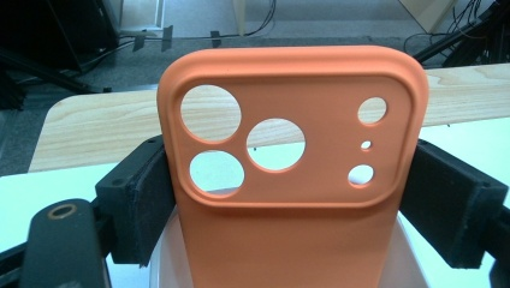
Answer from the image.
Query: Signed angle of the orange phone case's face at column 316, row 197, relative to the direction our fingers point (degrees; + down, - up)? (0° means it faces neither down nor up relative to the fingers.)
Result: 7
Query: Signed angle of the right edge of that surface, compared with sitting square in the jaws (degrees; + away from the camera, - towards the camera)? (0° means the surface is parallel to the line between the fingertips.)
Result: -1
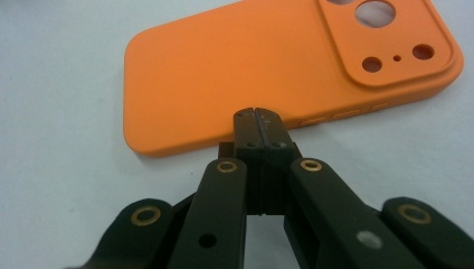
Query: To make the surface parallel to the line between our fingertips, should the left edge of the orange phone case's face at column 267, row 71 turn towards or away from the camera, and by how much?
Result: Turn it towards the camera by 12 deg
